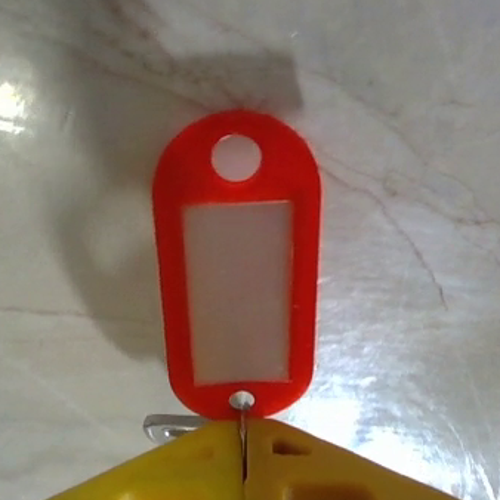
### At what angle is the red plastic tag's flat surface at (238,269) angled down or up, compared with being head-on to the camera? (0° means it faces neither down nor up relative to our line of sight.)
Down by 37 degrees.

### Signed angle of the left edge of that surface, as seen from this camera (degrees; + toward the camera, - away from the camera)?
3

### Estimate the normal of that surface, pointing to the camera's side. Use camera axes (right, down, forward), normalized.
(0.05, 0.57, -0.82)

